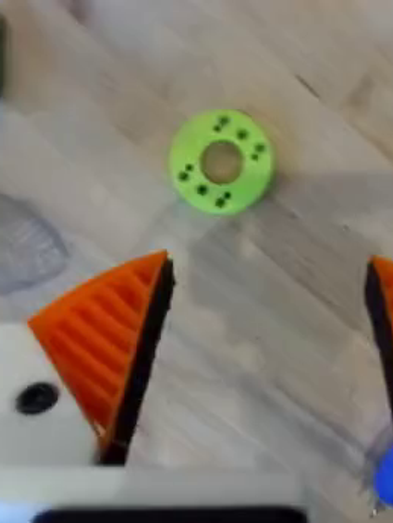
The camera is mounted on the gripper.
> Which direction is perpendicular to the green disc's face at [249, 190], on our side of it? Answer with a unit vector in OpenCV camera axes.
[-0.04, 0.13, -0.99]
